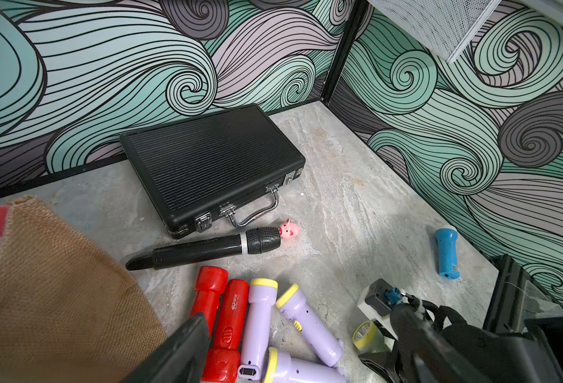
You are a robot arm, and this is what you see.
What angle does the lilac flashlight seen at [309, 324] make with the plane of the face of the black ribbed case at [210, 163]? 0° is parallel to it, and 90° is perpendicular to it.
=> 7°
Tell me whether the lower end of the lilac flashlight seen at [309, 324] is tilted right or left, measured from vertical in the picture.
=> Right
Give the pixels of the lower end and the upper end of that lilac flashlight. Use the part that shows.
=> [337, 362] and [285, 291]
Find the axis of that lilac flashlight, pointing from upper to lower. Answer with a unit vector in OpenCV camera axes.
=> x=0.63, y=0.75, z=-0.22
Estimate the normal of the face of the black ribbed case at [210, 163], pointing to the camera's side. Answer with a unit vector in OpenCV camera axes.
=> x=0.21, y=-0.56, z=-0.80
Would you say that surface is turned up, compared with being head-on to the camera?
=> Yes
